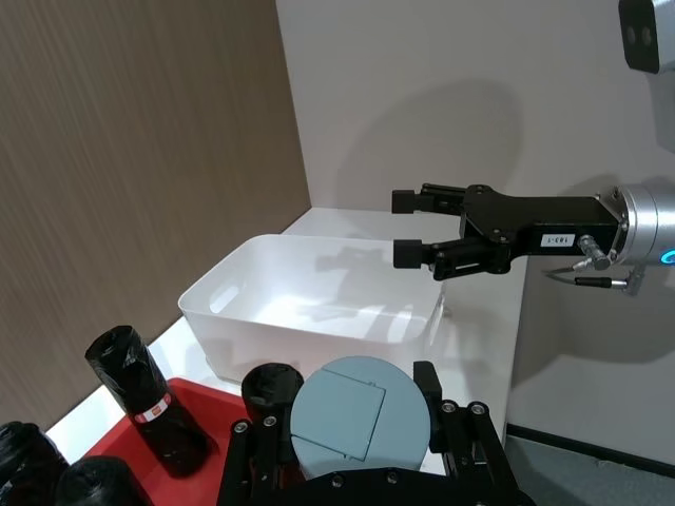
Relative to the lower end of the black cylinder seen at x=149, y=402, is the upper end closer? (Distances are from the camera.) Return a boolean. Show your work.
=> Ends: upper x=104, y=333; lower x=195, y=471
Axis, lower to upper (right, down, forward): x=-0.28, y=-0.86, z=-0.42
Result: True
